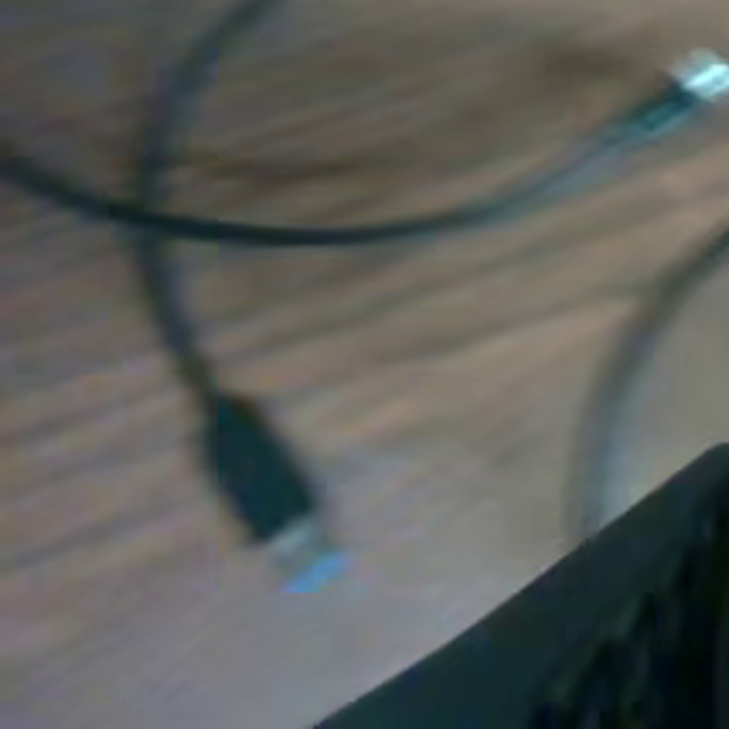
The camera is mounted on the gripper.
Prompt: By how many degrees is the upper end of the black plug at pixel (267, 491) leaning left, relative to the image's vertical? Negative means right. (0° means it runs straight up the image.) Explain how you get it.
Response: Ends: upper (212, 398); lower (321, 584)
Result: 31

